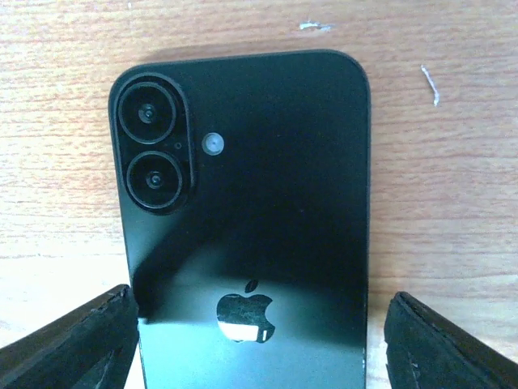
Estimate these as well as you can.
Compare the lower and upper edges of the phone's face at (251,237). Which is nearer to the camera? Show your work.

Normal (right, down, forward): [-0.12, 0.20, -0.97]
Result: Upper.

